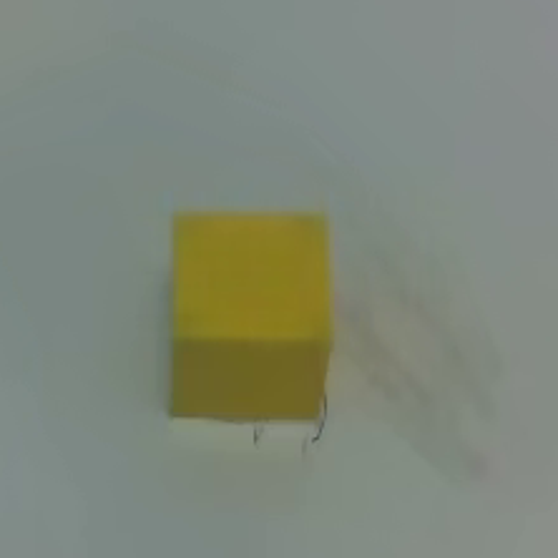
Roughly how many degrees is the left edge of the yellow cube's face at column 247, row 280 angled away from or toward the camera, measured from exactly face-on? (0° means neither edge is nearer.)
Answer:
3 deg toward
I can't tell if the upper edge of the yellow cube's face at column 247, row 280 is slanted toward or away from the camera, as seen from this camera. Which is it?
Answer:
Away
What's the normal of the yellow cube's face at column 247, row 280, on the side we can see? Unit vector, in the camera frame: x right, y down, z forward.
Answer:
x=0.06, y=-0.58, z=-0.81
